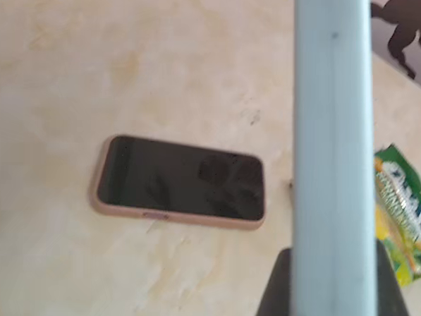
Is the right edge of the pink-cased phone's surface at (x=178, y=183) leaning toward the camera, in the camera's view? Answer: Nope
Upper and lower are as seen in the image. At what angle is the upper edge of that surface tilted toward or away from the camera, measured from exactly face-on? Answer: 36° away
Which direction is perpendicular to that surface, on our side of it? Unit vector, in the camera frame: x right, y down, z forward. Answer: x=0.23, y=-0.60, z=-0.76
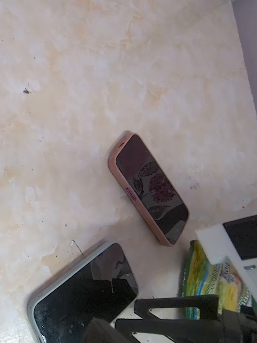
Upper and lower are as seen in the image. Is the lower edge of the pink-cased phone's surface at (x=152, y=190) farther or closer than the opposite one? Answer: Closer
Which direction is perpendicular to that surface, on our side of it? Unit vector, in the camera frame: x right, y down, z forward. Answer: x=0.79, y=-0.22, z=-0.58
